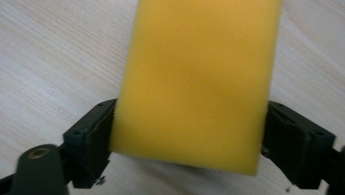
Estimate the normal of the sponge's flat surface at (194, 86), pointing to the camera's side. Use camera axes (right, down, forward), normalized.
x=-0.02, y=-0.07, z=-1.00

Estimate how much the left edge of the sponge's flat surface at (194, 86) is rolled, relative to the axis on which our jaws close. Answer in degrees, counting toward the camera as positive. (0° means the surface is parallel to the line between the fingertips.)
-1

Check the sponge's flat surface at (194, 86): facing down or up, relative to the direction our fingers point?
up

